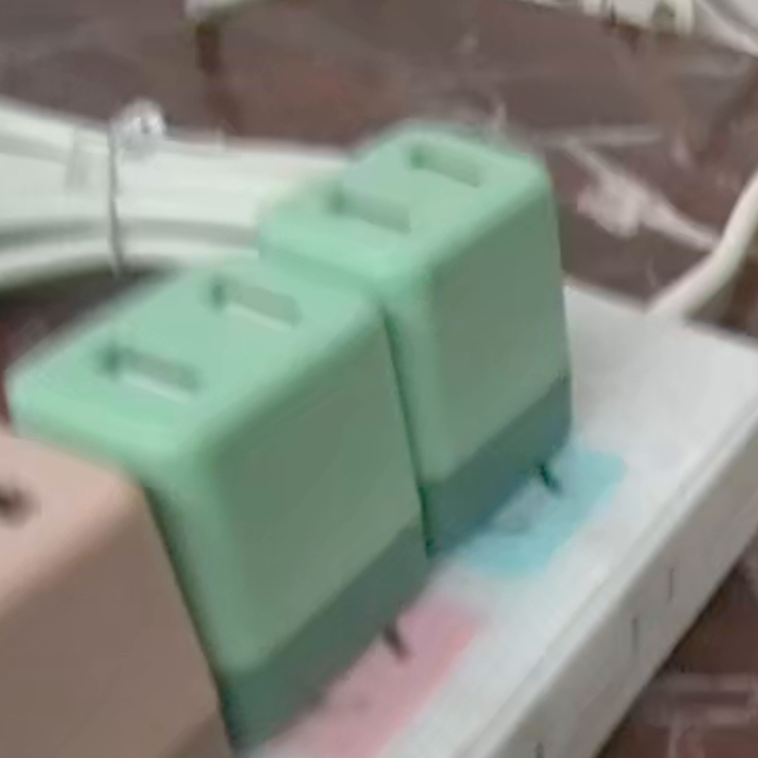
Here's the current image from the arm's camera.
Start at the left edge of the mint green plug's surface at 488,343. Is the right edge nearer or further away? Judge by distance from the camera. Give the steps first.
Normal (right, down, forward): x=0.78, y=0.22, z=-0.58
Result: Further away.
